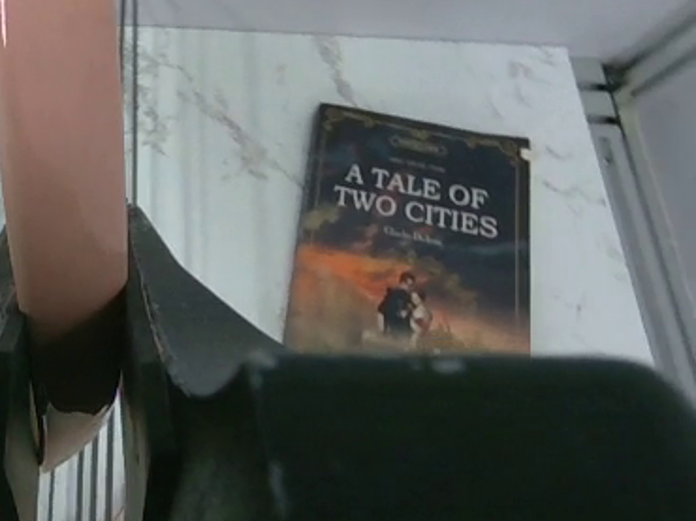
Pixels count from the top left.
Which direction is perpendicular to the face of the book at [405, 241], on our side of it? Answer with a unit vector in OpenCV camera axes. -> x=0.26, y=-0.26, z=-0.93
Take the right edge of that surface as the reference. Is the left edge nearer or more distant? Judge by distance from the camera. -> nearer
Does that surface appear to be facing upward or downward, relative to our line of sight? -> upward
